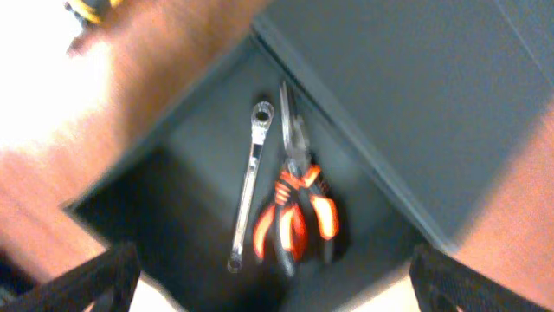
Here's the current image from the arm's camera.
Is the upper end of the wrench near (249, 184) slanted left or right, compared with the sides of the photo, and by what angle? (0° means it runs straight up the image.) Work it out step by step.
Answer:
Ends: upper (265, 101); lower (232, 272)
Result: 11° right
